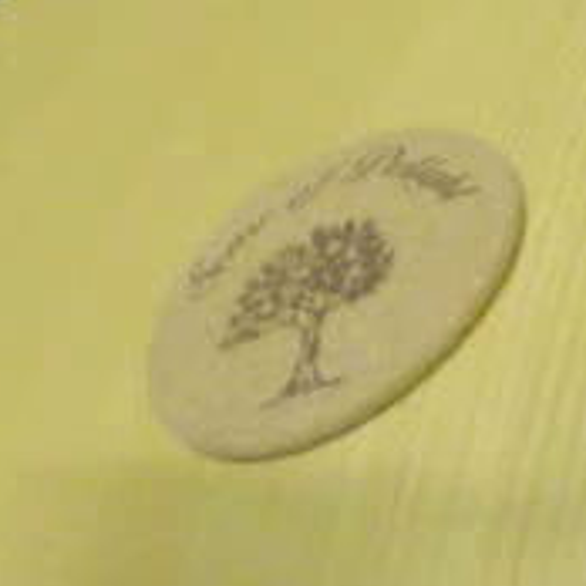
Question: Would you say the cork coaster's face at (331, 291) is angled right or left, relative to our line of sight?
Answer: Left

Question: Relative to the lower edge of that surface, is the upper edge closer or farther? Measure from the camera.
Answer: Farther

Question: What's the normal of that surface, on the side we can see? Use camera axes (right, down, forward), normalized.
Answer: (-0.53, -0.56, -0.63)

